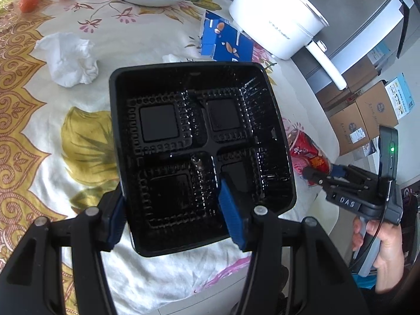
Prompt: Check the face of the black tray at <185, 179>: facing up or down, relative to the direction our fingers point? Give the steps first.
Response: Normal (right, down, forward): (0.36, -0.05, -0.93)
Fingers: (-0.19, -0.40, 0.90)
Result: Up

